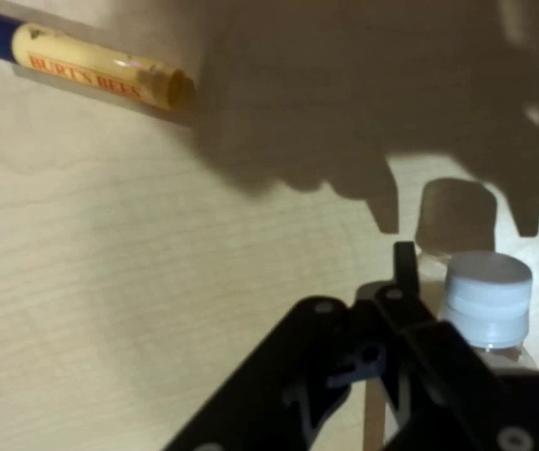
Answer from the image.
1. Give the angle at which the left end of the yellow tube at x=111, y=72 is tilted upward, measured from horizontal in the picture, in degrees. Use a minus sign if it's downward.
17
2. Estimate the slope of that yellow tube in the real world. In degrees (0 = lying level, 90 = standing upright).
2 deg
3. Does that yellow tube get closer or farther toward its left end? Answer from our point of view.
farther
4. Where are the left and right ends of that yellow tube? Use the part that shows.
x=12, y=40 and x=193, y=97
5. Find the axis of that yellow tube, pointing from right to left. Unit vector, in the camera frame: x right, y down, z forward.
[-0.95, -0.28, 0.16]
